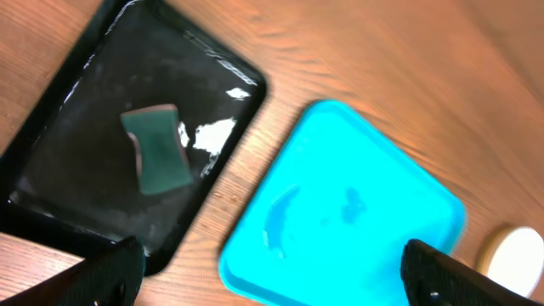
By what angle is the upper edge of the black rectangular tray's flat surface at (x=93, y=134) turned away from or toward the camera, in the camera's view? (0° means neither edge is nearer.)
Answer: Toward by 5 degrees.
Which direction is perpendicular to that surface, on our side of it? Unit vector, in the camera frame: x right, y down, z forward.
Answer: [0.36, 0.13, -0.92]
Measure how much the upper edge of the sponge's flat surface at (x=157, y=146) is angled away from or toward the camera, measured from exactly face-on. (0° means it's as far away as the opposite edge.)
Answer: Toward by 4 degrees.
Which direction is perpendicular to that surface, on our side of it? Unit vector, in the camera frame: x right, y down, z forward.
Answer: [0.24, 0.10, -0.96]
